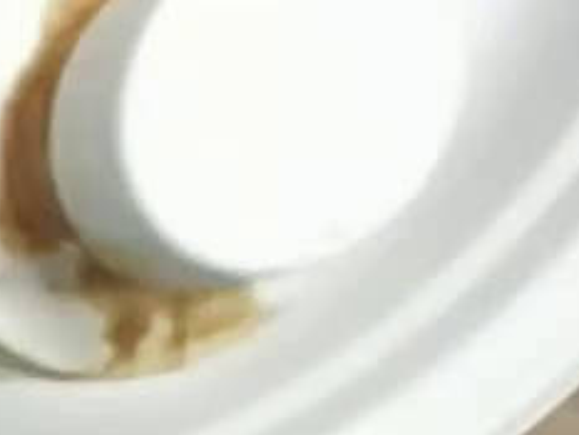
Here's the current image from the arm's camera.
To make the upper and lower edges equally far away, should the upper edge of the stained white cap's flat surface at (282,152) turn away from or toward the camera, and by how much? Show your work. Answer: Normal (right, down, forward): (0.48, -0.05, -0.88)
Result: Turn it toward the camera by 5°.
